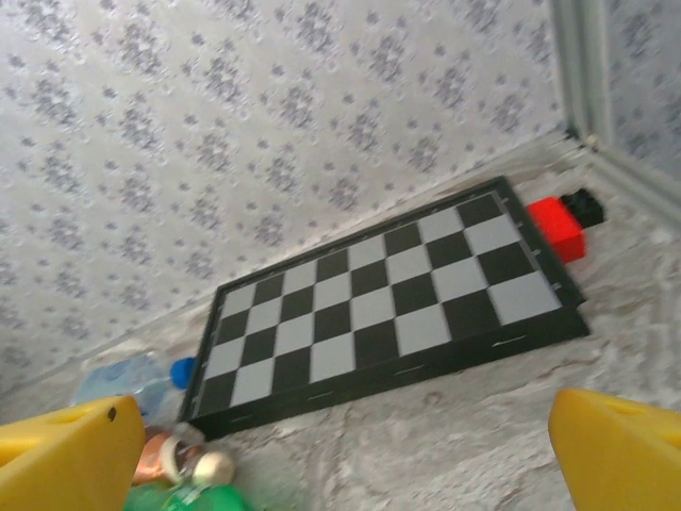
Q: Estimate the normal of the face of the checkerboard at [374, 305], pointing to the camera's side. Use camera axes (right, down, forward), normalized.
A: x=-0.43, y=-0.69, z=-0.57
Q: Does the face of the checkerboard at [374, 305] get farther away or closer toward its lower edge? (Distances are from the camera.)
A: Closer.
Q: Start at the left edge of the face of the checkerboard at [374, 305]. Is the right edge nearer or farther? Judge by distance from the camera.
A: Nearer.
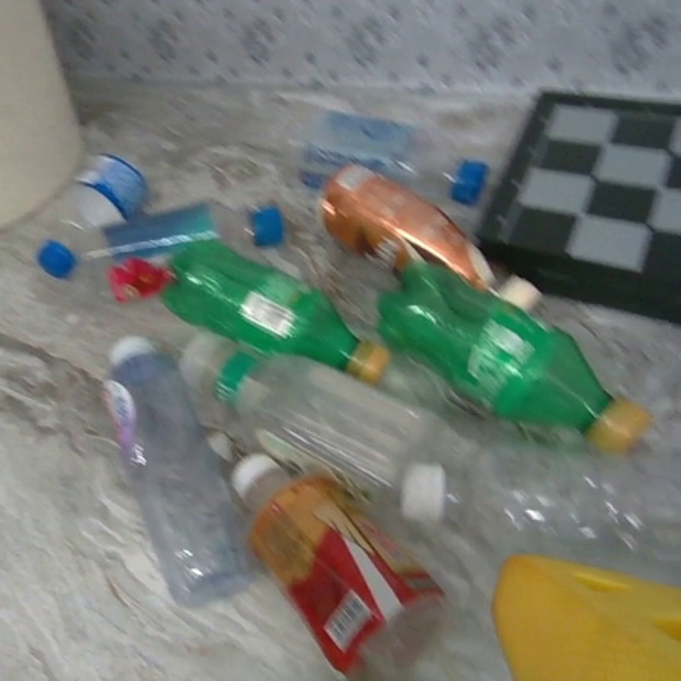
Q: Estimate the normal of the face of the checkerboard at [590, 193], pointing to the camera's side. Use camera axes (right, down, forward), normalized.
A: x=-0.02, y=-0.60, z=-0.80
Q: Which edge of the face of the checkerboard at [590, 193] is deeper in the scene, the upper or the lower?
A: Upper.
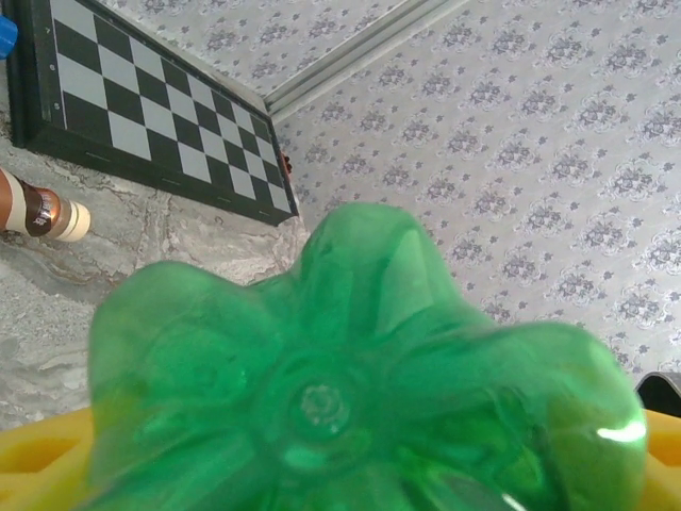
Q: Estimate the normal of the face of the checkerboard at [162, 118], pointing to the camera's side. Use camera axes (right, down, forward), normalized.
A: x=0.84, y=-0.38, z=-0.39
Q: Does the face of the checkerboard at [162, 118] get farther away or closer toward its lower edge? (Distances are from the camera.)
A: Closer.
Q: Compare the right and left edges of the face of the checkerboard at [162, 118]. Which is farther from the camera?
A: Right.
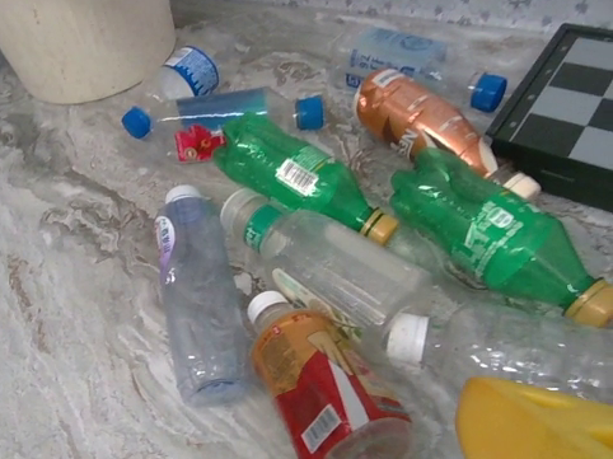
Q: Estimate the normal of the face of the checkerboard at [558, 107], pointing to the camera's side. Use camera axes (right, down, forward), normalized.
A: x=-0.06, y=-0.64, z=-0.77
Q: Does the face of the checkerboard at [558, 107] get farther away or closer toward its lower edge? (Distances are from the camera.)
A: Closer.
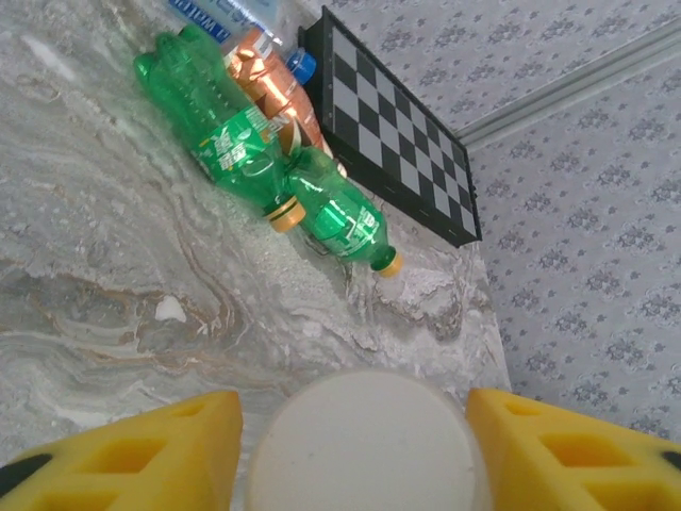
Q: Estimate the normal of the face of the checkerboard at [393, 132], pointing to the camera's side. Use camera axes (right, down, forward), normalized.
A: x=0.74, y=-0.28, z=-0.61
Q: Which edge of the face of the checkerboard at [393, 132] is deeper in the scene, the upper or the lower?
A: Upper.
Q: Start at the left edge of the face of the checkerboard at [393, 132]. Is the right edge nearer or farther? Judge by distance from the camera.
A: Farther.
